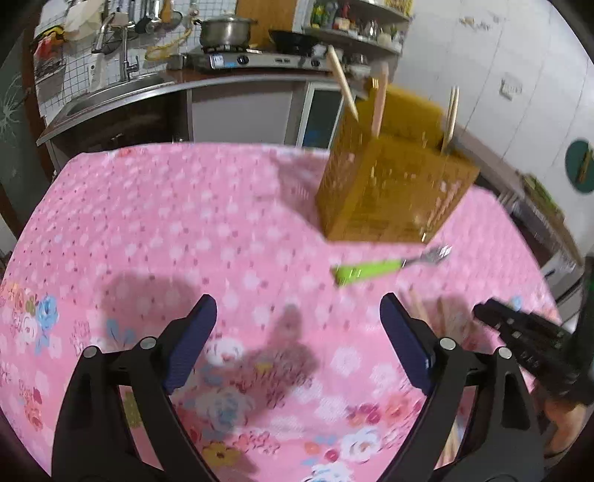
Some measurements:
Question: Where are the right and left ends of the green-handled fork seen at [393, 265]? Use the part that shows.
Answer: [452, 251] and [333, 277]

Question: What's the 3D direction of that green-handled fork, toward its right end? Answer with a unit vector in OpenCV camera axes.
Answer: (0.92, -0.08, 0.39)

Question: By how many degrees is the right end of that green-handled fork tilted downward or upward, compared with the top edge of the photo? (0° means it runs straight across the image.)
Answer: 13 deg upward.

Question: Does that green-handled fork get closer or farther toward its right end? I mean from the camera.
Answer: Farther.

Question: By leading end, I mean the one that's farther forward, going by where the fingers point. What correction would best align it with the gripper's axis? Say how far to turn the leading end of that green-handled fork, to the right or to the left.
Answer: Turn it 67 deg to the left.

